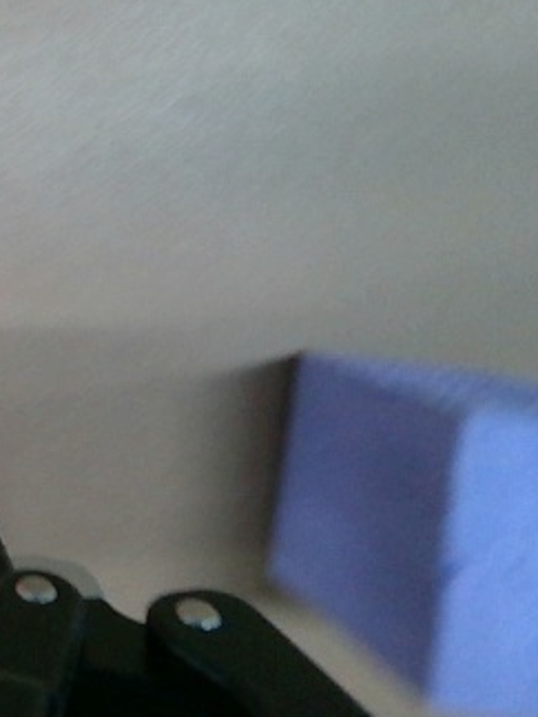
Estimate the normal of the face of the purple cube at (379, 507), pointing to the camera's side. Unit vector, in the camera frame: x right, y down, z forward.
(-0.86, -0.08, -0.51)
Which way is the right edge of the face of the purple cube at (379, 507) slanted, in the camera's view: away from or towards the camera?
towards
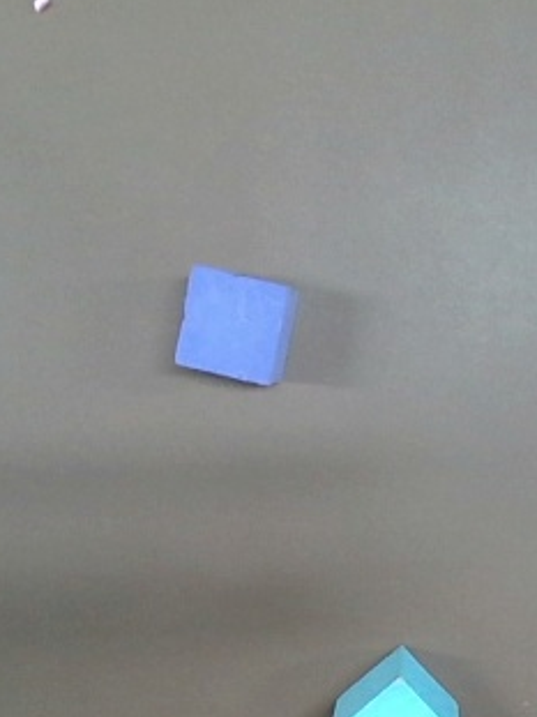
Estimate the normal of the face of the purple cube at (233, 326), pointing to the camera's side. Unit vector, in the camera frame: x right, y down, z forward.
(-0.16, 0.02, -0.99)
